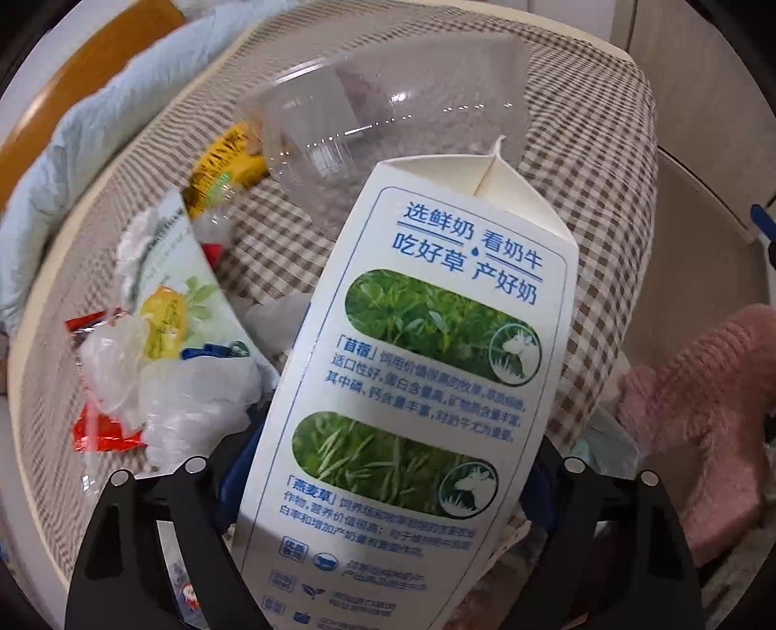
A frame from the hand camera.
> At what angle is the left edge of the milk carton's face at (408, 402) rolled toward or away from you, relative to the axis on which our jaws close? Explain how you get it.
Normal (right, down, forward): x=0.01, y=-0.26, z=-0.97
Line between the fingertips: x=1.00, y=0.01, z=0.03
Result: 1 degree away
